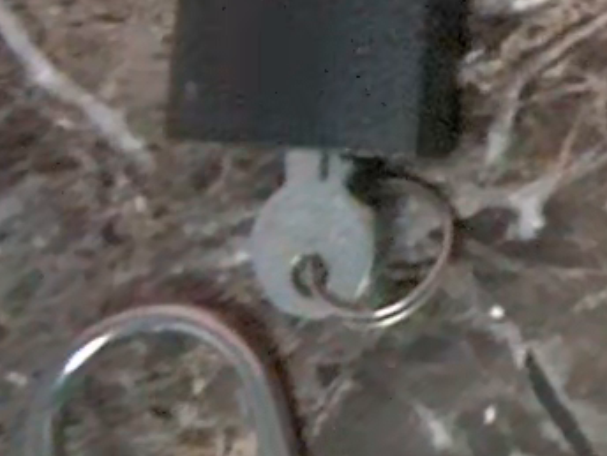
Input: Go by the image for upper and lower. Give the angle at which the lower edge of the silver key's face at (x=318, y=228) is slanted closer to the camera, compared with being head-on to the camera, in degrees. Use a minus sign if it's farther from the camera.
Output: -4
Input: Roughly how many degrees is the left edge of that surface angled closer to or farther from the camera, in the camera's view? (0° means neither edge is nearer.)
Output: farther by 39°
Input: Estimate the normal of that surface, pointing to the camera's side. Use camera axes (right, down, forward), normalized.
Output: [-0.64, 0.05, -0.77]
